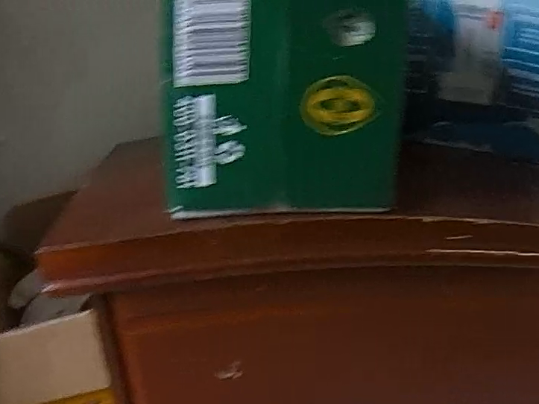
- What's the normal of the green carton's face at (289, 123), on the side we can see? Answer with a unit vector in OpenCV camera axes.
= x=0.05, y=0.25, z=-0.97
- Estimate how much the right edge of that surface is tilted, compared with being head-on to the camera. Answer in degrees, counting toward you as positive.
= -4
